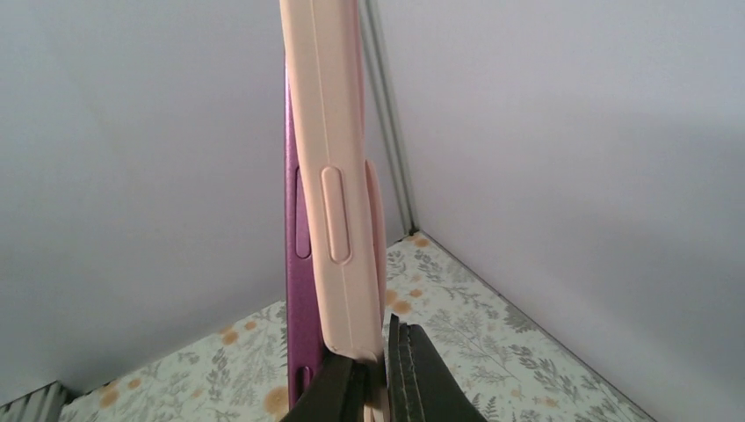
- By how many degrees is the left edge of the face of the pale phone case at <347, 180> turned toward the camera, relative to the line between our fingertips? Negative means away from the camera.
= 5
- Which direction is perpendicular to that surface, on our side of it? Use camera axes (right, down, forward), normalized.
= (0.06, 0.17, -0.98)
